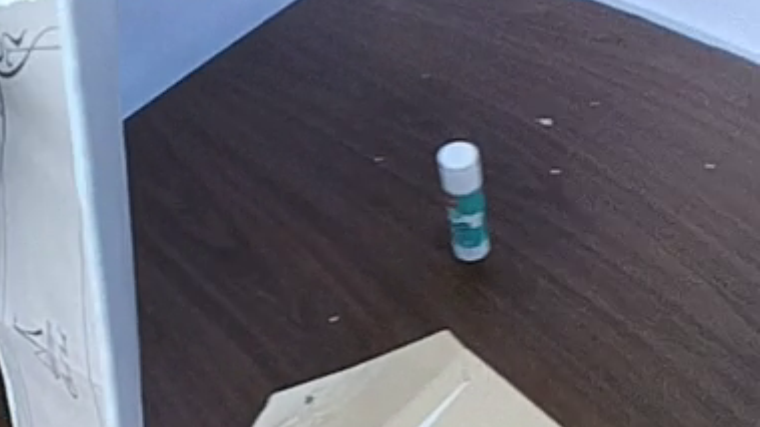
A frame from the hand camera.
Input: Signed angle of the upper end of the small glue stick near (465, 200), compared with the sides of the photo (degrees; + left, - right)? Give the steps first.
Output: Ends: upper (457, 140); lower (470, 260)
Result: 6
